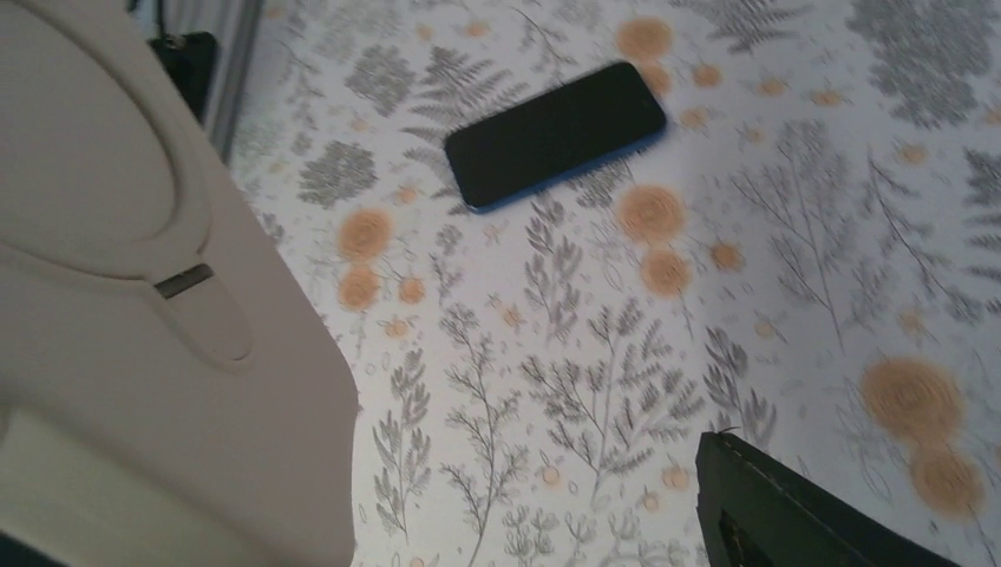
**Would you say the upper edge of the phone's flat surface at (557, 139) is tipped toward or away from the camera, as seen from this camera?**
away from the camera

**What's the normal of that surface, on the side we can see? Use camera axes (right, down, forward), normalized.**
x=-0.19, y=-0.34, z=-0.92

